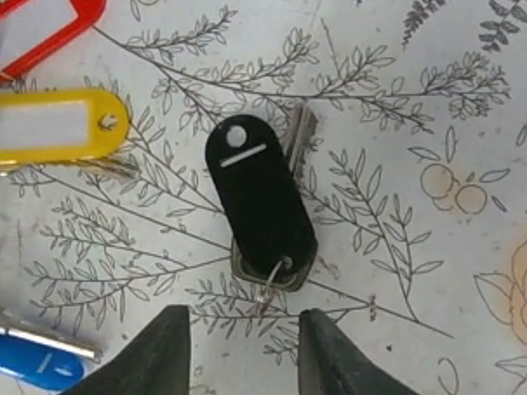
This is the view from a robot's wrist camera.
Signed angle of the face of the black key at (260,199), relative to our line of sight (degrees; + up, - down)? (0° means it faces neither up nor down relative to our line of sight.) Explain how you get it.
Normal (right, down, forward): (-0.21, -0.11, -0.97)
Result: 6

